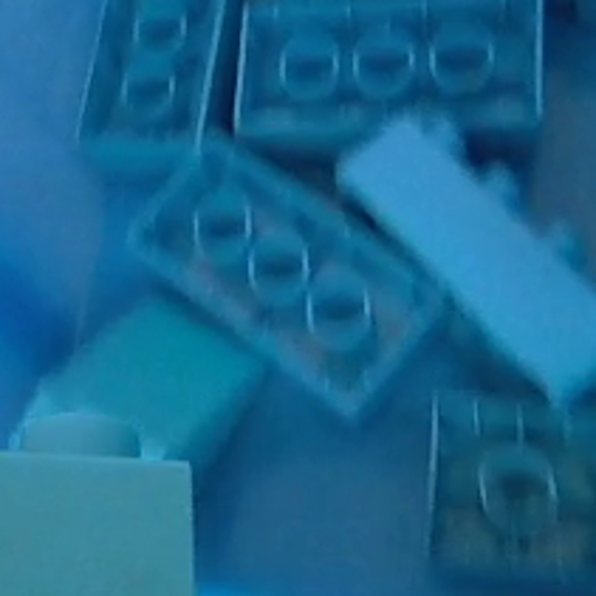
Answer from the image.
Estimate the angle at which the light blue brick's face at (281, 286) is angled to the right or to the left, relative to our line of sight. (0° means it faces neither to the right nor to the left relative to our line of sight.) to the left by 12 degrees
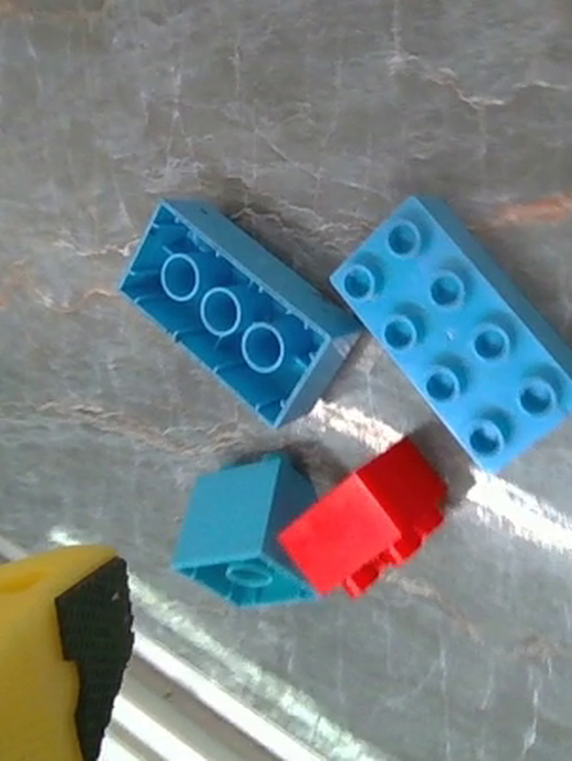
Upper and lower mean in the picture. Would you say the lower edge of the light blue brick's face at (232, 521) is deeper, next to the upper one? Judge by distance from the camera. no
